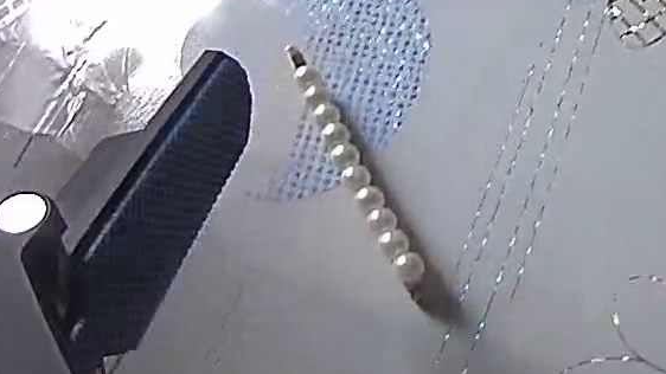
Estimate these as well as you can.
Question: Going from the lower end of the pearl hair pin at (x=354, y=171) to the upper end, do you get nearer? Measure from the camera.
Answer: no

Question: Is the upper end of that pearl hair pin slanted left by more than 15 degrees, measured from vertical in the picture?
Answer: yes

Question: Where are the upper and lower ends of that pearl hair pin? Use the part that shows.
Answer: (x=291, y=44) and (x=423, y=294)

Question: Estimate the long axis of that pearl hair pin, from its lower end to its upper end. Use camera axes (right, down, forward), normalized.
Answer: x=-0.36, y=-0.78, z=0.51

